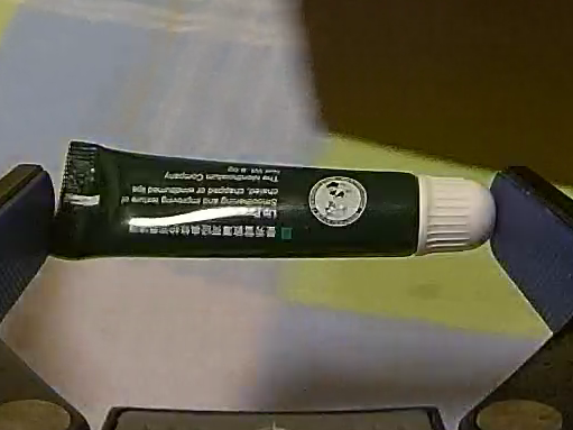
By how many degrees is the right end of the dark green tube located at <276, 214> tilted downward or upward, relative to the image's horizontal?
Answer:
2° downward
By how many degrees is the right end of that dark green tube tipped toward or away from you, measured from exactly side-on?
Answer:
2° toward me
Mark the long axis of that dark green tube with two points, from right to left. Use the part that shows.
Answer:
<498, 217> and <54, 200>
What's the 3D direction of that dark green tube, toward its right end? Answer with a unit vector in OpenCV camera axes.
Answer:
x=1.00, y=0.04, z=-0.02
